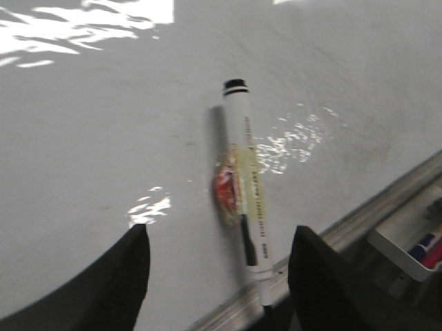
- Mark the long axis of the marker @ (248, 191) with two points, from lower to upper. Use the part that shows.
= (266, 315) and (232, 79)
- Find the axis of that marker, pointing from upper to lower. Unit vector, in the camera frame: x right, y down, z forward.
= [0.12, 0.98, -0.18]
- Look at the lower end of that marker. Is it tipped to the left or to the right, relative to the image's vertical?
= Right.
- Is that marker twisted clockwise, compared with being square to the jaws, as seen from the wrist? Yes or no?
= No.
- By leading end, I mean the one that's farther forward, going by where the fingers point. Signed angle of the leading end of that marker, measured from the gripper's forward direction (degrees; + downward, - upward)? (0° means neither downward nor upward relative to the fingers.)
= -57
